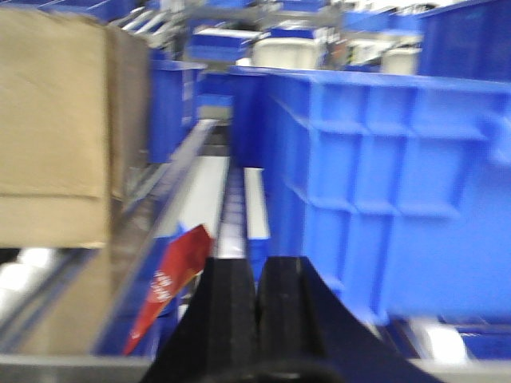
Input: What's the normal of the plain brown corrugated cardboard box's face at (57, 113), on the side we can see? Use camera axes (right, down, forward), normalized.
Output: x=0.18, y=0.30, z=-0.94
